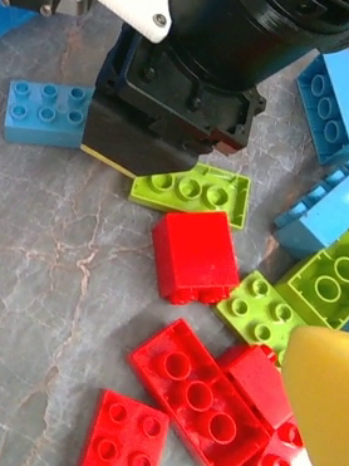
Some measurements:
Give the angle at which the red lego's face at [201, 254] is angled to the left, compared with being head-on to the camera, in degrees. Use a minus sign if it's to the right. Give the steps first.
Normal (right, down, forward): [0.27, -0.28, -0.92]
Result: -19

